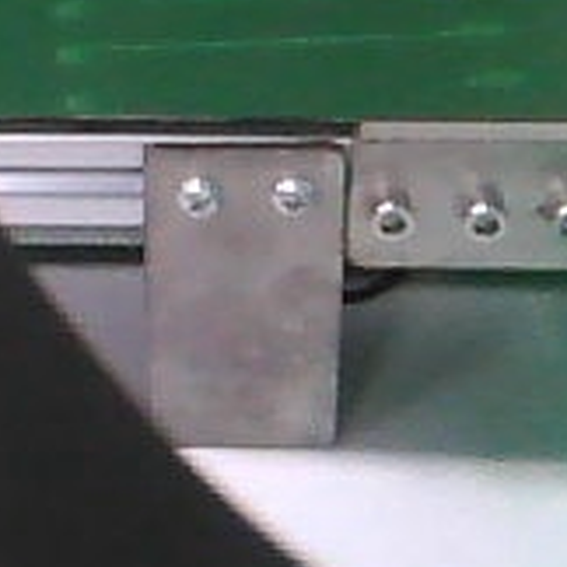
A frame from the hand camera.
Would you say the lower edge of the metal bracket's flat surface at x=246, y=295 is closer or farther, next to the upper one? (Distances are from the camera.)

farther

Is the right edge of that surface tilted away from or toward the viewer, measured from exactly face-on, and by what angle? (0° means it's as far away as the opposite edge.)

6 degrees away from the viewer

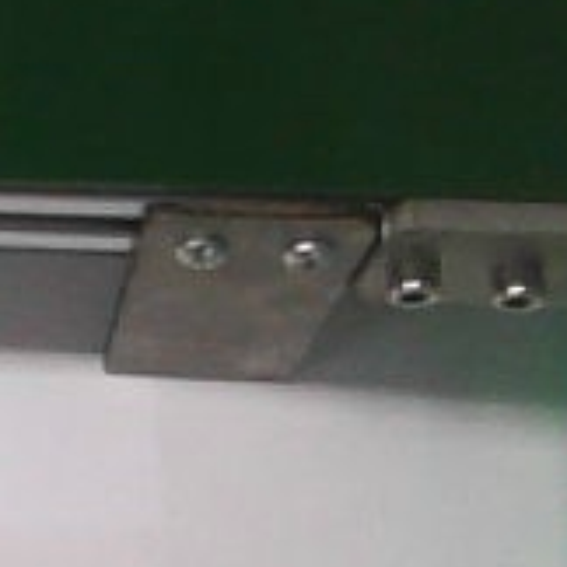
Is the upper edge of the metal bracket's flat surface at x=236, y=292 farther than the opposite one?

nope

